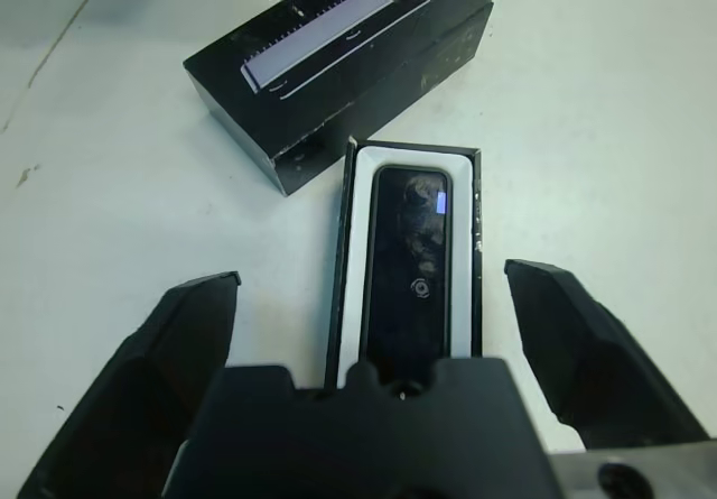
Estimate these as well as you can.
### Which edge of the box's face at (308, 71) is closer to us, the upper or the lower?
The lower edge.

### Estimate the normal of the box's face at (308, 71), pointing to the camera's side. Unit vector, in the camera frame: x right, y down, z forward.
x=0.01, y=-0.31, z=-0.95

